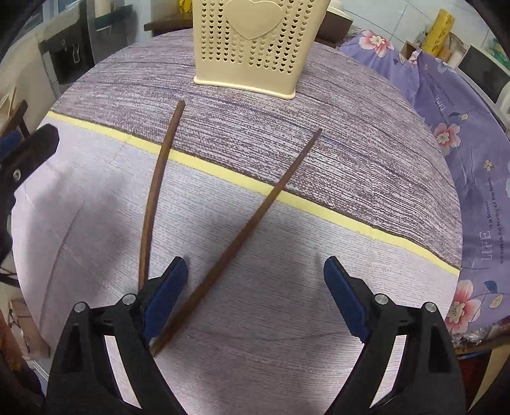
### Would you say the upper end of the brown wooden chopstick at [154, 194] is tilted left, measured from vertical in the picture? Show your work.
Ends: upper [182, 100]; lower [142, 291]
Result: no

